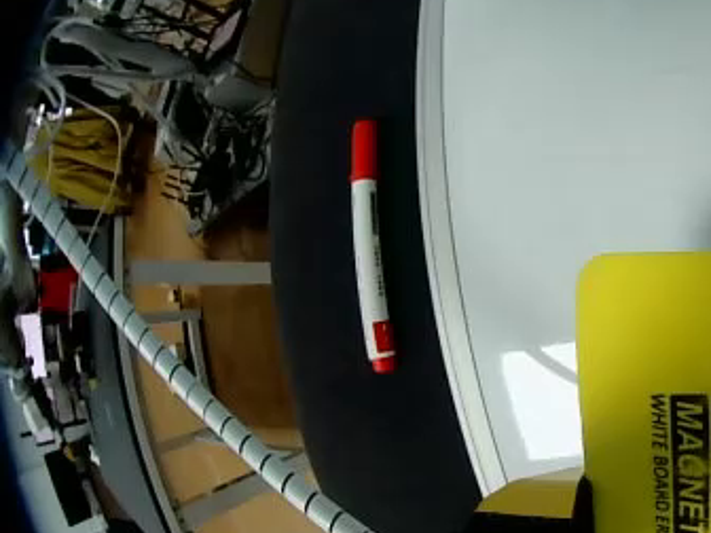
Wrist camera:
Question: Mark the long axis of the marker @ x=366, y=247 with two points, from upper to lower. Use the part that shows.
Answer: x=364, y=121 and x=385, y=372

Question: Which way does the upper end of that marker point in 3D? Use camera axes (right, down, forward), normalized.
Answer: x=-0.11, y=-0.98, z=0.15

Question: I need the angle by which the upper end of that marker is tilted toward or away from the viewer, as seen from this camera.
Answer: 11° away

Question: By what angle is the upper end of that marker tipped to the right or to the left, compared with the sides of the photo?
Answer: 5° left

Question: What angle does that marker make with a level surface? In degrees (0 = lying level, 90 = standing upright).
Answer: 1°

